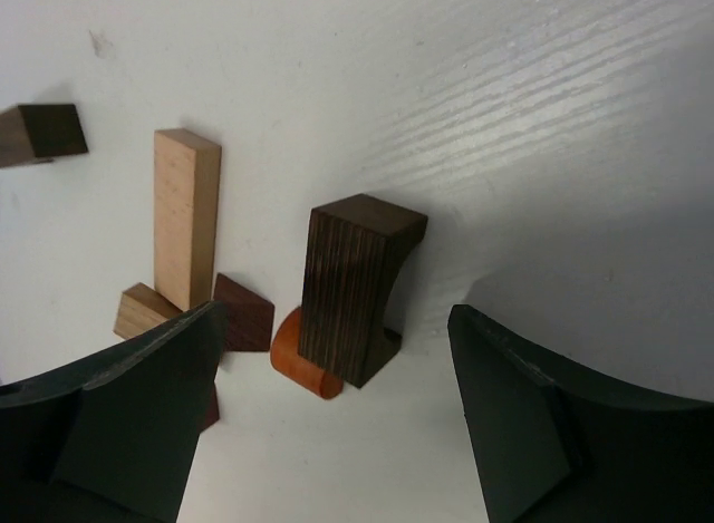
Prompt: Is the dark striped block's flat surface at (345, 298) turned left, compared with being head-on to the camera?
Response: Yes.

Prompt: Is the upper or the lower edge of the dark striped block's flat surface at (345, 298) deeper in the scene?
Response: Lower.

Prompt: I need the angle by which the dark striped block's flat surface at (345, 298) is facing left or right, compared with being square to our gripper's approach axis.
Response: 37° left.

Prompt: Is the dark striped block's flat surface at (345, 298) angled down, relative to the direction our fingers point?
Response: No.

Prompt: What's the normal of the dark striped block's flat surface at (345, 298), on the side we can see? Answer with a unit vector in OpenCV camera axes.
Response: x=-0.55, y=0.29, z=-0.78

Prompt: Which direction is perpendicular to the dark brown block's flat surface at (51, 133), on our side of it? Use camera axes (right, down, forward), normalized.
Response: x=0.80, y=0.04, z=-0.60

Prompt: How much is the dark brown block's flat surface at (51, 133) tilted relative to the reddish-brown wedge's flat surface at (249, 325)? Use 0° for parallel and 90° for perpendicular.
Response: 48°.

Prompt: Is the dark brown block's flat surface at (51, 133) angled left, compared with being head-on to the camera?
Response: No.

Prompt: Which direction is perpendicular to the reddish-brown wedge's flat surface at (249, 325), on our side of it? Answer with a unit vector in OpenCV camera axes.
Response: x=0.17, y=0.46, z=-0.87

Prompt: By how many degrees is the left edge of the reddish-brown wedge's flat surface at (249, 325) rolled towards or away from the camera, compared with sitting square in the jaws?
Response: 10° towards.

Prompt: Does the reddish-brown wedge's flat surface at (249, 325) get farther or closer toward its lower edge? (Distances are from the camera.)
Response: Farther.

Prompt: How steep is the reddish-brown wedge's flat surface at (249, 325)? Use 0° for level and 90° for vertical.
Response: 43°.

